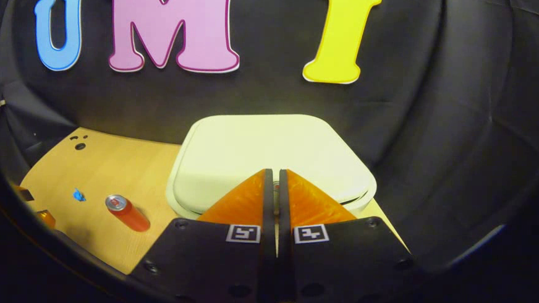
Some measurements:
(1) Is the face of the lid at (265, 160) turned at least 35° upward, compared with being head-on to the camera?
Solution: Yep
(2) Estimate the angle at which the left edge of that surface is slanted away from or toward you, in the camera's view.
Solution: Toward me by 1°
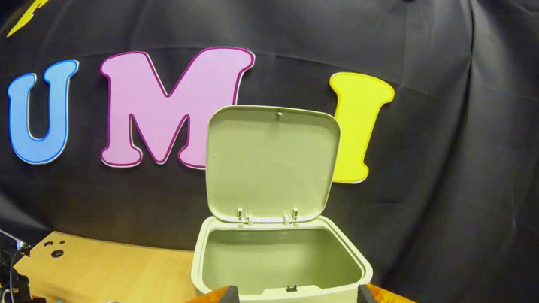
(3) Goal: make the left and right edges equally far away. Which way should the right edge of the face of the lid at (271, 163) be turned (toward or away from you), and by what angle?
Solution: Turn it toward me by 8°
